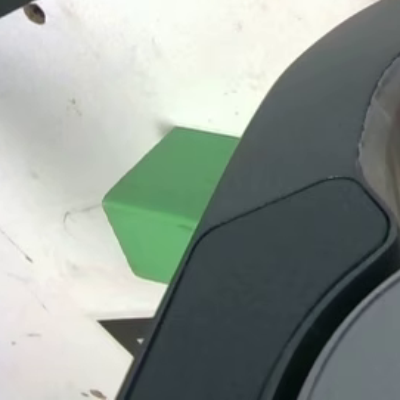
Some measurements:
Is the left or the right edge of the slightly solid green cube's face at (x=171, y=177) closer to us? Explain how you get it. Normal (right, down, forward): (-0.25, -0.70, -0.67)
Result: Right
